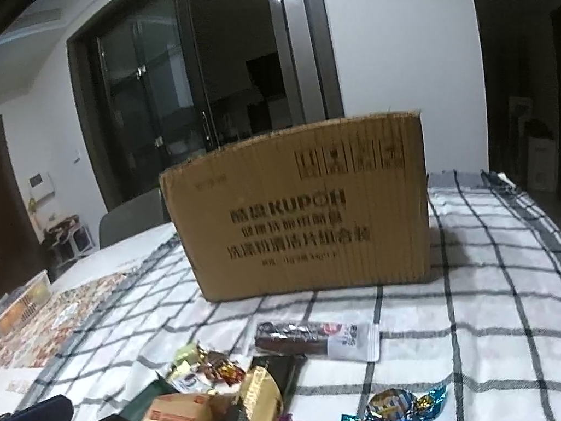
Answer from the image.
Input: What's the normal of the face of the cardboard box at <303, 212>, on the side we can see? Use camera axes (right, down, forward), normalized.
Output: x=-0.30, y=0.34, z=-0.89
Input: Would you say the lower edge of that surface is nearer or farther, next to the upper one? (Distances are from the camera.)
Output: farther
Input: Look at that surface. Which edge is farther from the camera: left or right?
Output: the left edge
